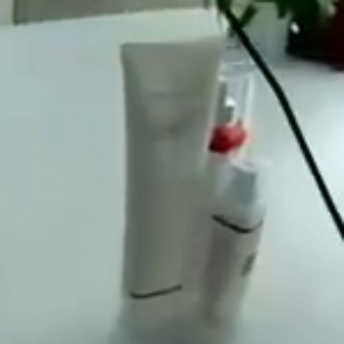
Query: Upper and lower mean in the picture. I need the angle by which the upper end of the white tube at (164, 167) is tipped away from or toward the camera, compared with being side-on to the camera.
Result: Toward by 24 deg.
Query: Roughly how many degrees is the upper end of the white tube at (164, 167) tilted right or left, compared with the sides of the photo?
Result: Right by 4 deg.
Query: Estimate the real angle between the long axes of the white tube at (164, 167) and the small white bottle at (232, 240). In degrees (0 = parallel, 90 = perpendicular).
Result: 2 deg.
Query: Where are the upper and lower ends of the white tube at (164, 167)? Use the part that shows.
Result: (171, 34) and (151, 300)
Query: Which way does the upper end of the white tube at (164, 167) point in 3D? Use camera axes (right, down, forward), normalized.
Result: (0.08, -0.92, -0.39)
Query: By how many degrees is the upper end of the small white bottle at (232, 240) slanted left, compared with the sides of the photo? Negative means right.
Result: -11
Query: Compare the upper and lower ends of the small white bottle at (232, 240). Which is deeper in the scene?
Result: Lower.
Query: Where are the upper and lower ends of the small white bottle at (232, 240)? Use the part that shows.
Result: (246, 160) and (215, 320)
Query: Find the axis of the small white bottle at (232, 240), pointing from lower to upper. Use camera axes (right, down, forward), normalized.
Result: (0.08, -0.90, -0.42)
